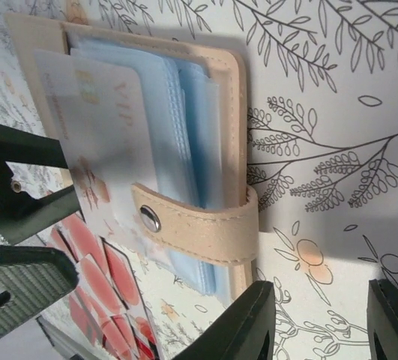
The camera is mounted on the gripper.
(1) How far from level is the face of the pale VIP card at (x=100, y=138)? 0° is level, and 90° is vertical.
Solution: 5°
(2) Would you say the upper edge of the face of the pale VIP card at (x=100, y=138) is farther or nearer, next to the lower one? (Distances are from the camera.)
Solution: nearer
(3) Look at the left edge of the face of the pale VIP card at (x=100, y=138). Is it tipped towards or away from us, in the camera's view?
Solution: away
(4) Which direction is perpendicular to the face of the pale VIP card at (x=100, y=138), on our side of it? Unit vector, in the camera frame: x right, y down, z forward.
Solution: (-0.72, 0.38, -0.58)
